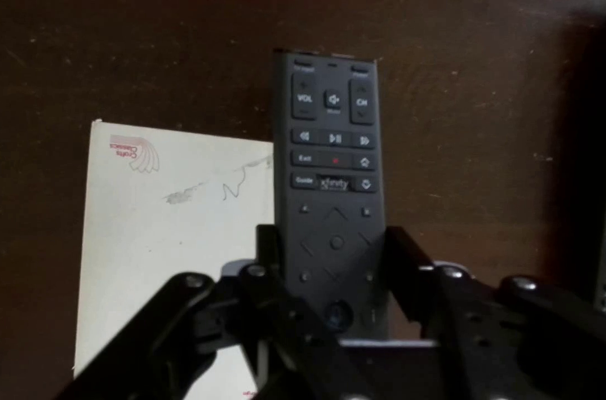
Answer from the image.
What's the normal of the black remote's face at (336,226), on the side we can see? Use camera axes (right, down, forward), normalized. [0.31, -0.15, -0.94]
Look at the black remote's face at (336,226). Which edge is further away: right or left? right
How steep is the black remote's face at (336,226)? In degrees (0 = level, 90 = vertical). 16°
